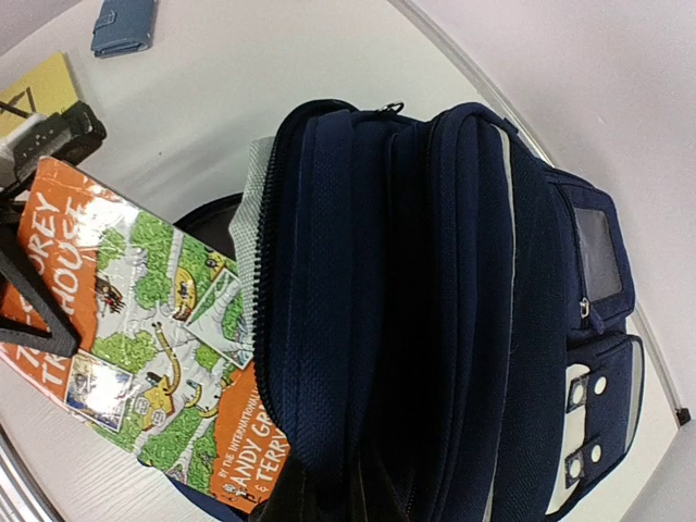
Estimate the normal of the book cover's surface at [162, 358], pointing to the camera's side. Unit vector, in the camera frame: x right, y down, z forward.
(0.20, 0.07, -0.98)
